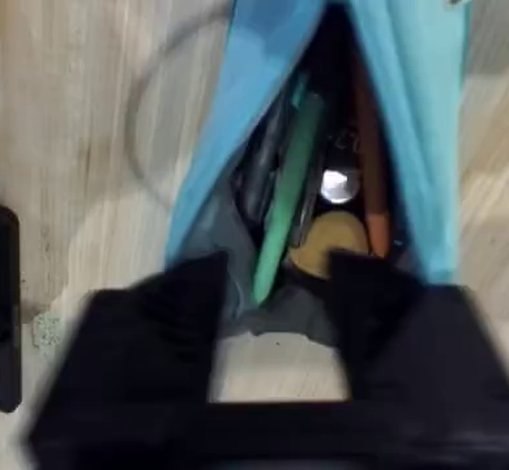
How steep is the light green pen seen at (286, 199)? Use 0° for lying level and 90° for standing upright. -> 1°
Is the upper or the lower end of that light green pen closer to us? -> the upper end
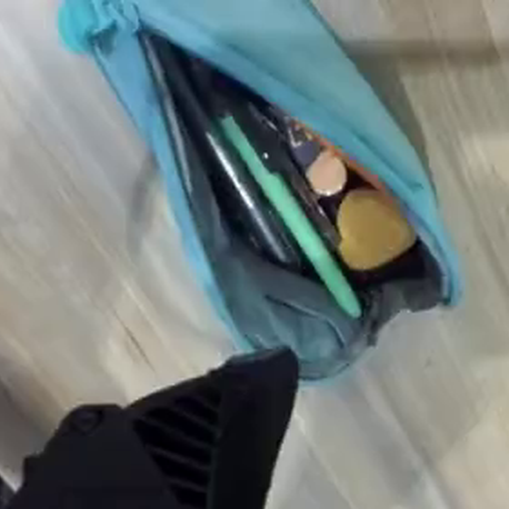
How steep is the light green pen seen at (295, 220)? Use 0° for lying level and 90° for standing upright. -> 3°
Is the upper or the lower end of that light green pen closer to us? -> the upper end
